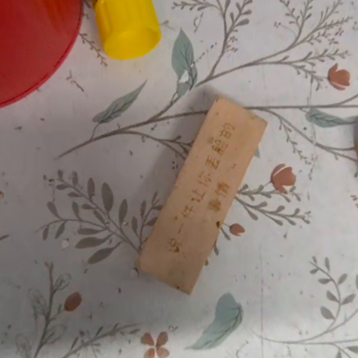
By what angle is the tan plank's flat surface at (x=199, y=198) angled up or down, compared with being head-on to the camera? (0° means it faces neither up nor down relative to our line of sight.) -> 8 degrees up
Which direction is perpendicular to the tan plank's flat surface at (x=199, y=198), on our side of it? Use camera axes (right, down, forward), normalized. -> (0.07, -0.18, -0.98)
